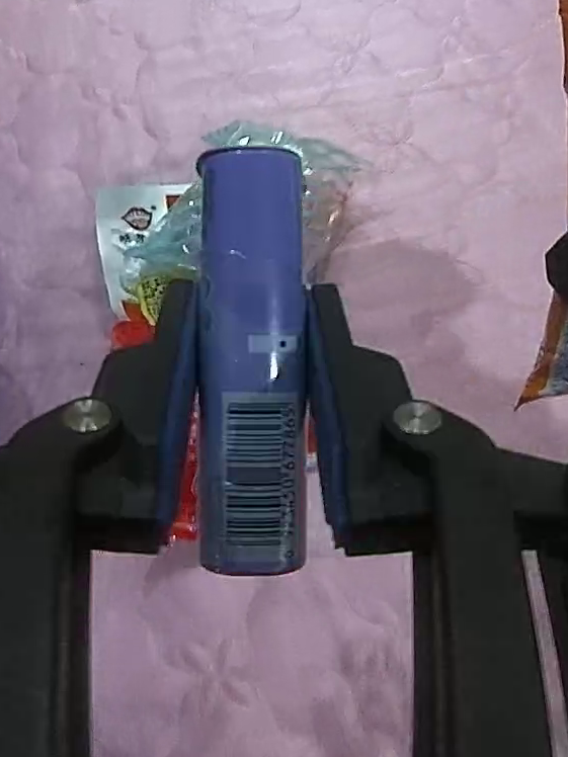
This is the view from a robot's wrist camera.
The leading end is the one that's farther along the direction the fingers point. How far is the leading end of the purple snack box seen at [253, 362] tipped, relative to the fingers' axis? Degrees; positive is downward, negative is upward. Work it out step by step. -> Ends: upper [243, 146]; lower [263, 575]
Axis, lower to upper (right, down, forward): [-0.05, -1.00, -0.07]
Fingers: [-0.06, -0.61, 0.79]
Result: -56
